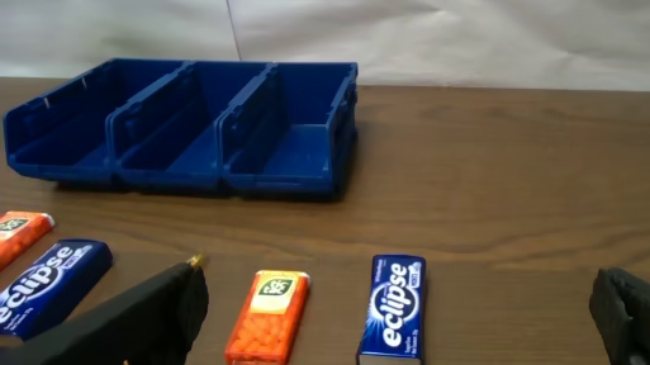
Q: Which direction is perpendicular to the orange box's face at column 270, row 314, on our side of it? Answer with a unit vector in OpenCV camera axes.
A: (-0.08, -0.81, -0.58)
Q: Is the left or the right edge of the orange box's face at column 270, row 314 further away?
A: left
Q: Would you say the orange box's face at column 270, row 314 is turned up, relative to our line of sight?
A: yep
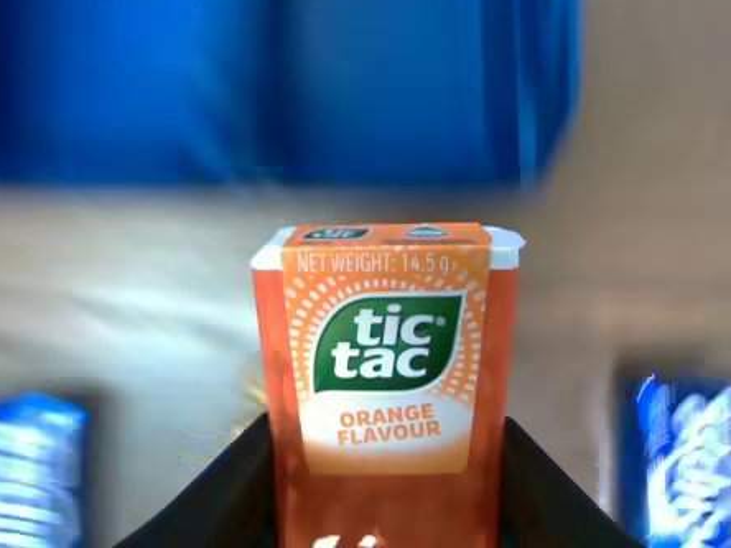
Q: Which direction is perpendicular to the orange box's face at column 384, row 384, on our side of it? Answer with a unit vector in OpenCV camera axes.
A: (-0.01, 0.24, -0.97)
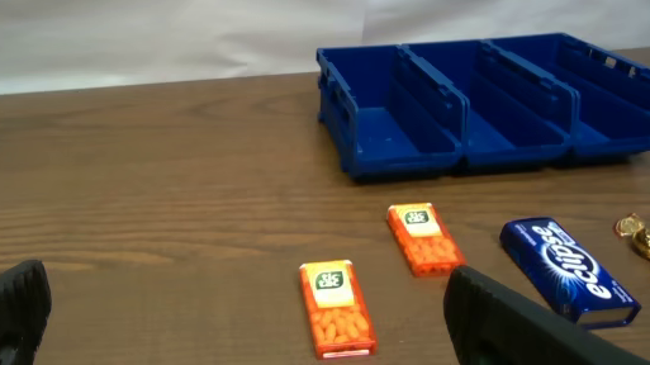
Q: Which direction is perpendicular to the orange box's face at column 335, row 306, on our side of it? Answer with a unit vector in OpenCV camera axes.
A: (0.04, -0.76, -0.65)
